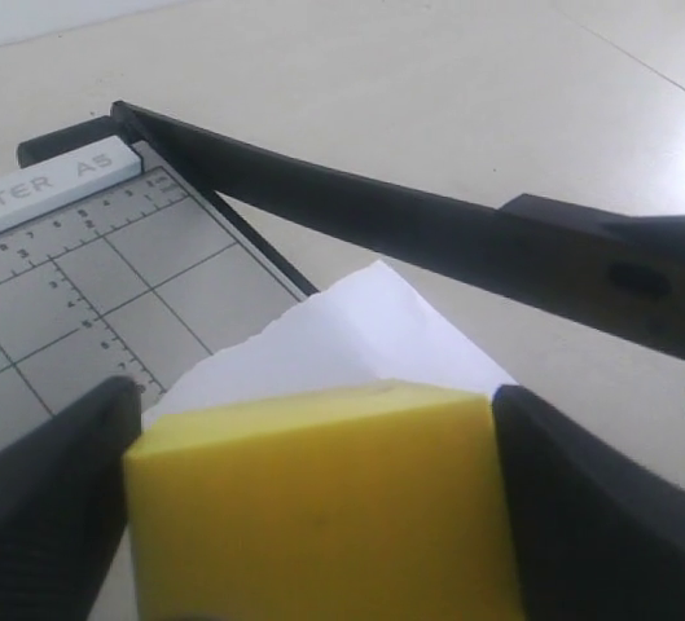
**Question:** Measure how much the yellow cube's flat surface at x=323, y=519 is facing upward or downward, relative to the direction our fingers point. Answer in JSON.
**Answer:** {"direction": "up", "degrees": 33}

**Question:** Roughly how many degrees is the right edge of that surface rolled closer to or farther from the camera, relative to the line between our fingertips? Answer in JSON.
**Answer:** {"direction": "farther", "degrees": 11}

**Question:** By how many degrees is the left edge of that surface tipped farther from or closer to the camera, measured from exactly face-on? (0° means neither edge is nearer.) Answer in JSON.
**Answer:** {"direction": "closer", "degrees": 13}

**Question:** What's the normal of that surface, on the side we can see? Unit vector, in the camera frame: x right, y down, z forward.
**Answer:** (0.26, -0.16, -0.95)

